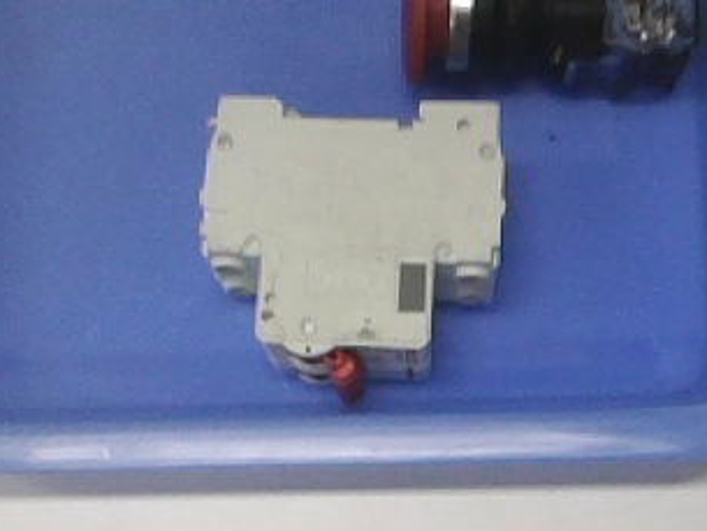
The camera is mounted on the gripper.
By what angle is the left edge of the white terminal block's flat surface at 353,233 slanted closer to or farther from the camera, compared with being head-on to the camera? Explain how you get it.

Normal (right, down, forward): x=-0.06, y=-0.34, z=-0.94
Result: 4 degrees farther

